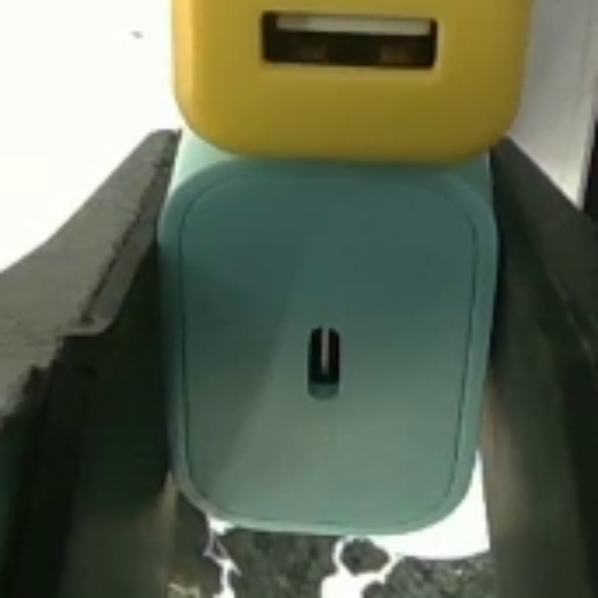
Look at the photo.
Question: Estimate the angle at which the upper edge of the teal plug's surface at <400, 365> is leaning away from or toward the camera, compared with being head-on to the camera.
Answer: toward by 38°

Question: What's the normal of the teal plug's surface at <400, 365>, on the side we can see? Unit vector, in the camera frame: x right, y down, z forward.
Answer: [-0.05, 0.57, -0.82]

